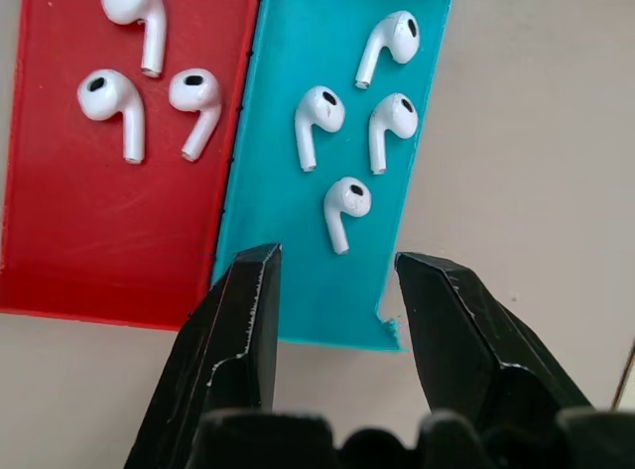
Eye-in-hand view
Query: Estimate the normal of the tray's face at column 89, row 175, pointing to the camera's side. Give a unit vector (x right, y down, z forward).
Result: x=0.19, y=0.16, z=-0.97
